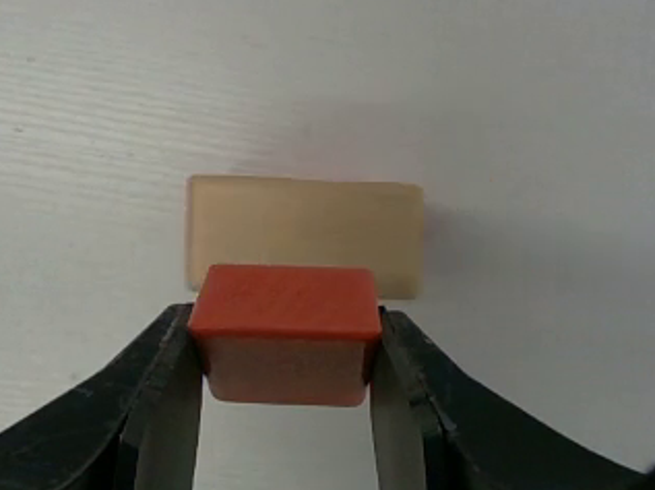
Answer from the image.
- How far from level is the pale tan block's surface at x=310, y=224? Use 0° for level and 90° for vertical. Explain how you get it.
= Normal (right, down, forward): x=0.07, y=0.01, z=-1.00
Up: x=0.07, y=0.05, z=-1.00
Result: 2°
